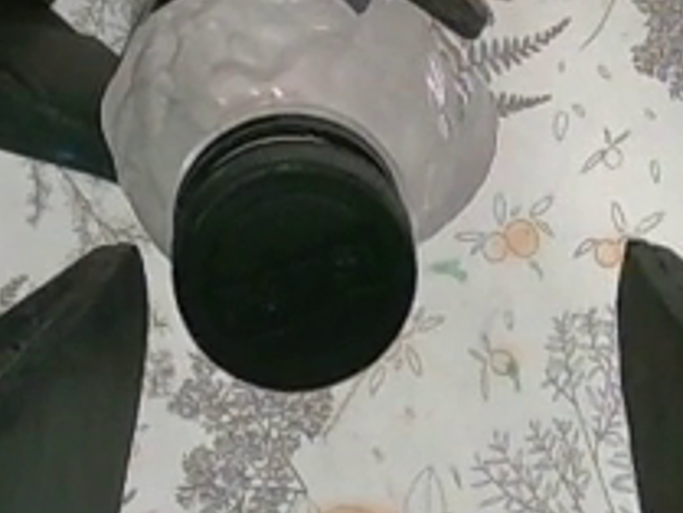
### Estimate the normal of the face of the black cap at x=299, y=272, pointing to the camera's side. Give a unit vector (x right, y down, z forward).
[0.09, 0.19, -0.98]

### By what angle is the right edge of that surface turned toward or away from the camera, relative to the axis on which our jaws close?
Away by 8°

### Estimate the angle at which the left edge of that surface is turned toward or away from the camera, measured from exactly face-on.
Toward by 3°

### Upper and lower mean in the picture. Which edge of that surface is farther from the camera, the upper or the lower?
Lower

